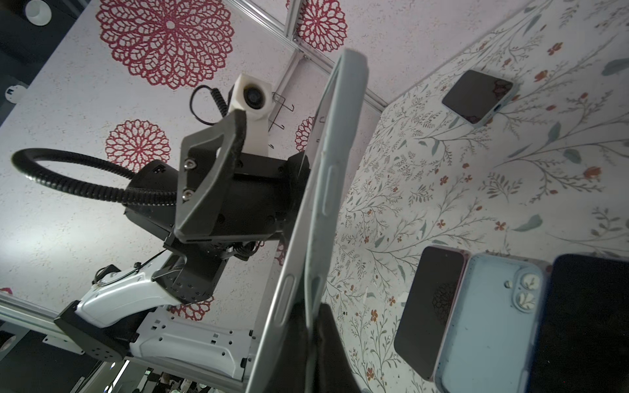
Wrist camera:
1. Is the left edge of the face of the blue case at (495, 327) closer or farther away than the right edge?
Farther away
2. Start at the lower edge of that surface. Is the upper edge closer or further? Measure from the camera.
Further
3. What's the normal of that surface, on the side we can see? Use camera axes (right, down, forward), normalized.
x=-0.86, y=-0.45, z=-0.23
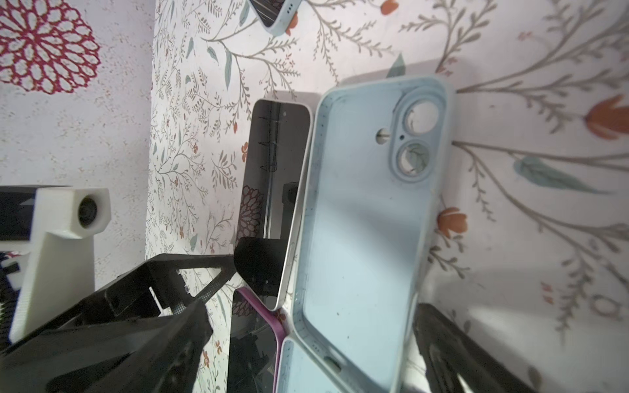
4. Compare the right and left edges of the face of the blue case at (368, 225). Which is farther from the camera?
Left
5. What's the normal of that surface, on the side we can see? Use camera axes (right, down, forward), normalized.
x=-0.67, y=0.02, z=-0.74
